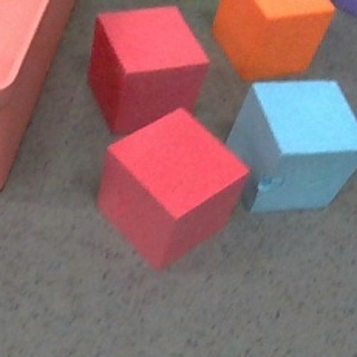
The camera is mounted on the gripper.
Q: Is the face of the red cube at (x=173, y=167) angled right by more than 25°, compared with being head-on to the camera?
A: Nope
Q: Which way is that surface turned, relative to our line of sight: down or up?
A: Up
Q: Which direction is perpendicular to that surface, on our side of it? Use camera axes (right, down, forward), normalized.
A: (0.23, -0.62, -0.75)
